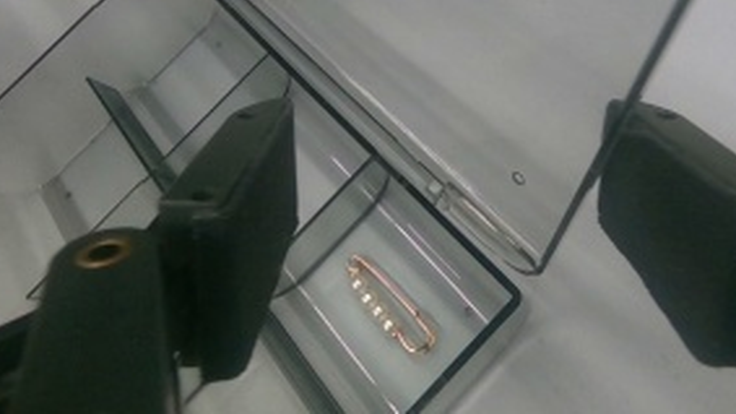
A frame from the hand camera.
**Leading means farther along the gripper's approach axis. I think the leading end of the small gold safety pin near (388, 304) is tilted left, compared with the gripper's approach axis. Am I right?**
Yes.

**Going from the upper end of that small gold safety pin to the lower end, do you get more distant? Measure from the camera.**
No.

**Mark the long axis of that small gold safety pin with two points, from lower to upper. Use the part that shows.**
(430, 350) and (348, 259)

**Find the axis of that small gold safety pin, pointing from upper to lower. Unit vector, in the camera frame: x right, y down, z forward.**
(0.65, 0.65, -0.40)

